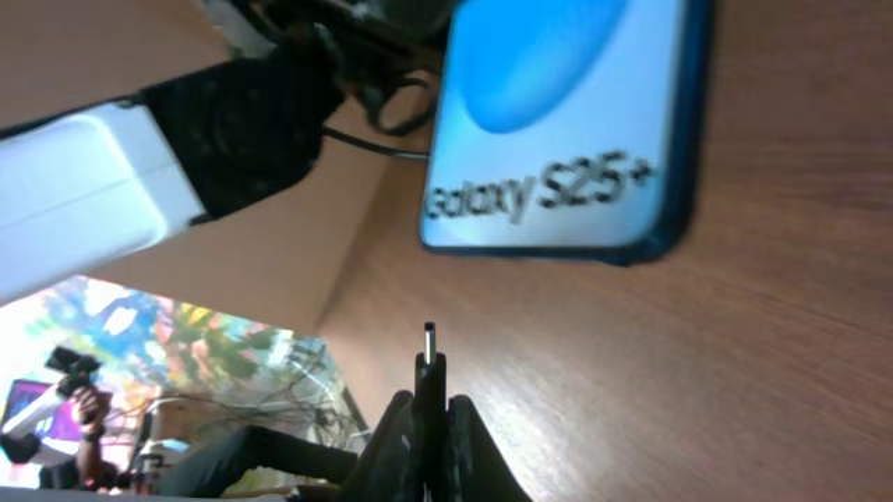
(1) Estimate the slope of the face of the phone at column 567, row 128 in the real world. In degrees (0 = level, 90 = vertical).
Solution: 10 deg
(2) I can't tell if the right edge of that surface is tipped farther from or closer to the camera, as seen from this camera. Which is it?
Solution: closer
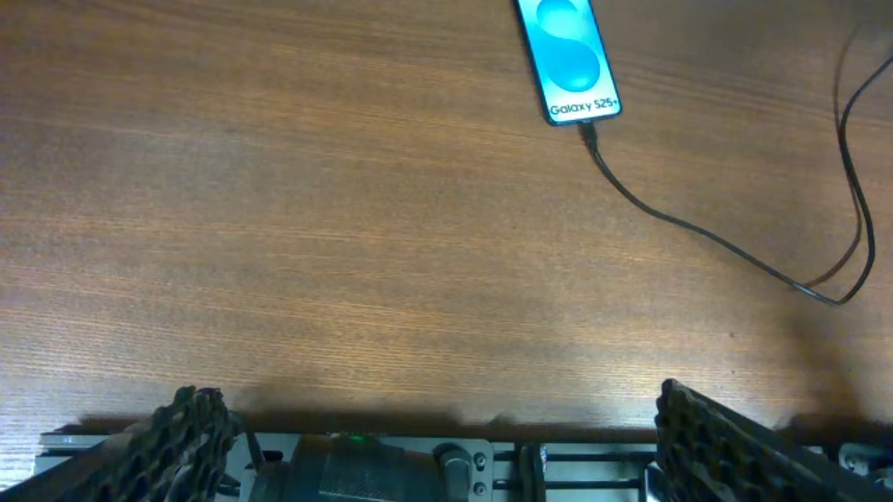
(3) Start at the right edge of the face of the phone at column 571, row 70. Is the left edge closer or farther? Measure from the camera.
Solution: closer
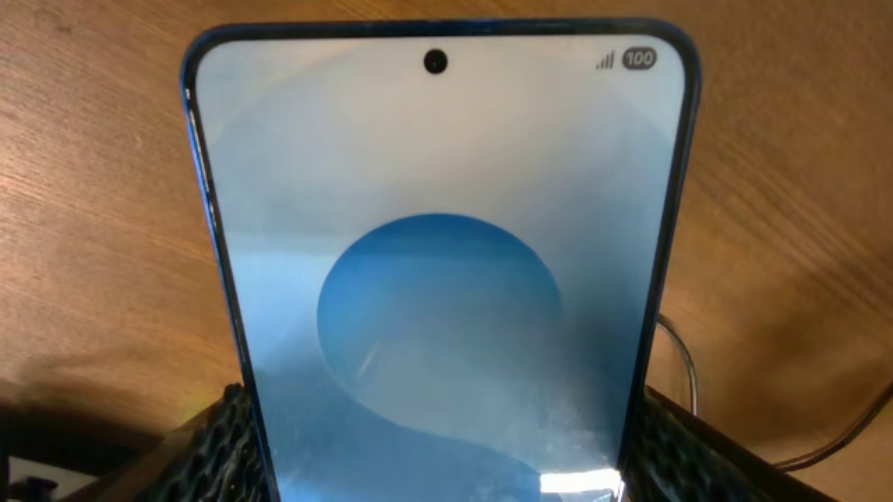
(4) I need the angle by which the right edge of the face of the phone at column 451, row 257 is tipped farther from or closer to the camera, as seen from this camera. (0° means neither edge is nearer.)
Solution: 0 deg
